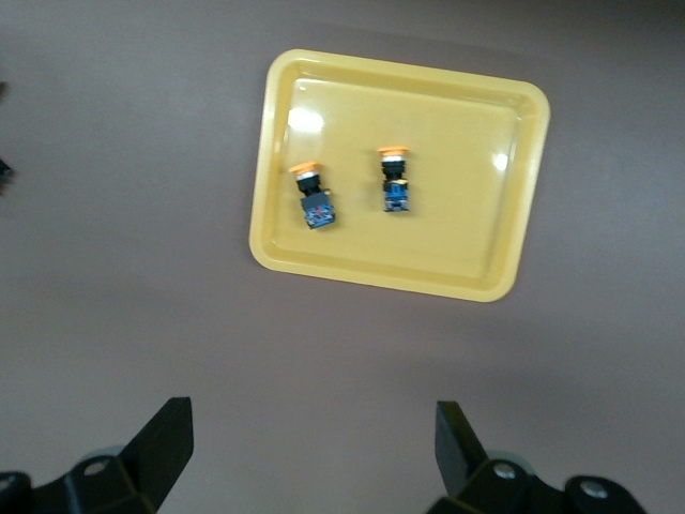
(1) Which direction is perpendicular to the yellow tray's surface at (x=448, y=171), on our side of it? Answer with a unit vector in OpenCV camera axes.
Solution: x=-0.05, y=0.16, z=-0.99
